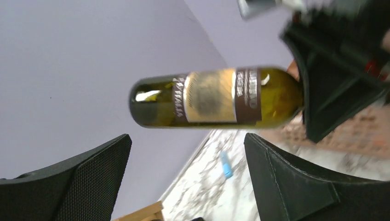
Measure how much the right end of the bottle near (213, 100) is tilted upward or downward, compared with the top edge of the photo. 3 degrees upward
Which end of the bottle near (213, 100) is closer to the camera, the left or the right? the right end
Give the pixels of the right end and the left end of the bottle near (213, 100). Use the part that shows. (302, 96) and (129, 105)
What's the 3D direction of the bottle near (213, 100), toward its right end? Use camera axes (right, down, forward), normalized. (0.94, -0.04, -0.34)
